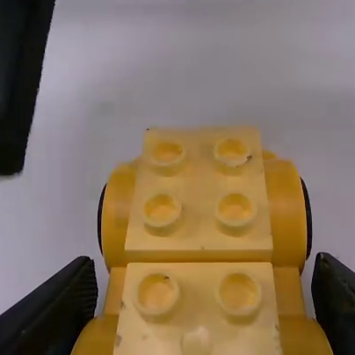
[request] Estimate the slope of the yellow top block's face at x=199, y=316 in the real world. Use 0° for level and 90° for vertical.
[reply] 3 degrees
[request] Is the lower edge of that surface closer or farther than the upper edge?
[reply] Closer
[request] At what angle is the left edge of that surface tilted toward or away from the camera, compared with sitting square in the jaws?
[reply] 2 degrees away from the camera
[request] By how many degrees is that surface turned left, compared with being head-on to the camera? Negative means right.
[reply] 3
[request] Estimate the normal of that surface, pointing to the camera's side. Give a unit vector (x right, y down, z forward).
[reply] x=-0.10, y=-0.54, z=-0.83
